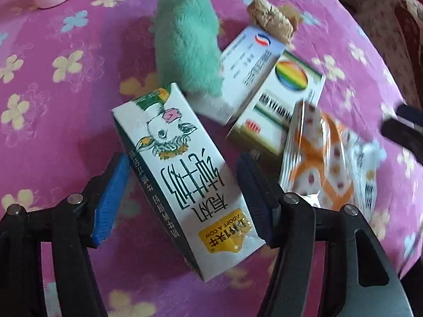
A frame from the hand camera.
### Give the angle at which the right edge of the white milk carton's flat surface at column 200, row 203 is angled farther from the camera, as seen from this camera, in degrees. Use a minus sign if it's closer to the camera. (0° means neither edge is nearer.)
5

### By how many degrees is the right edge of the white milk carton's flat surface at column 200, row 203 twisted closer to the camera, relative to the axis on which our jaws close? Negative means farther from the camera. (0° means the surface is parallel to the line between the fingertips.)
1

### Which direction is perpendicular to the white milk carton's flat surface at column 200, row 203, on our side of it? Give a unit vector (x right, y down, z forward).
(0.13, -0.18, -0.97)

